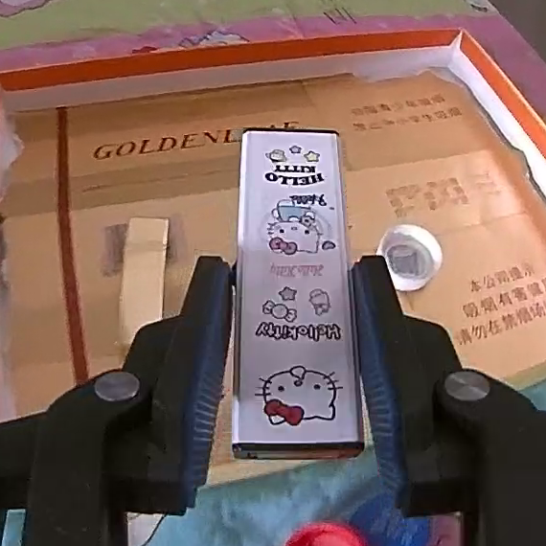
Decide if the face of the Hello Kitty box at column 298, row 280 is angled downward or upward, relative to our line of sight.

Upward.

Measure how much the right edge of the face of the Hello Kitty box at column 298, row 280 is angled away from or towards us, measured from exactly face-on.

6 degrees away from us.

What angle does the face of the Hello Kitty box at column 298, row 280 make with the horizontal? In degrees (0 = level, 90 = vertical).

9 degrees.

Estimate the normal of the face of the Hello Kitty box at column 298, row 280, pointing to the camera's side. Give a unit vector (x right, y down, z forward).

(0.06, -0.42, -0.91)

